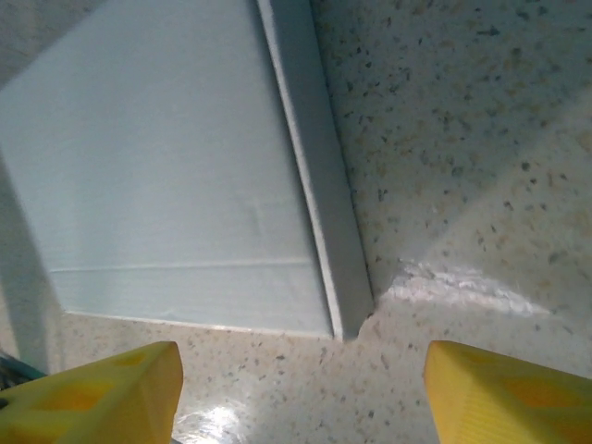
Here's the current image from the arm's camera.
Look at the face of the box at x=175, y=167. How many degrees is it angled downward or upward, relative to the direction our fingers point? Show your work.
Normal (right, down, forward): x=-0.51, y=0.28, z=-0.81
Fingers: x=0.01, y=-0.43, z=0.90
Result: Upward by 7 degrees.
